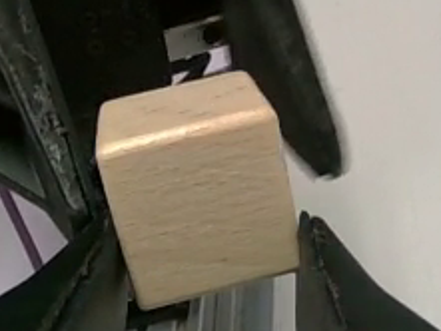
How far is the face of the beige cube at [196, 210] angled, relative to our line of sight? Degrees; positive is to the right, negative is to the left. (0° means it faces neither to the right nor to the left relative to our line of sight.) 8
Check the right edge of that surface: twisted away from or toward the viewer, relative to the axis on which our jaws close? away from the viewer
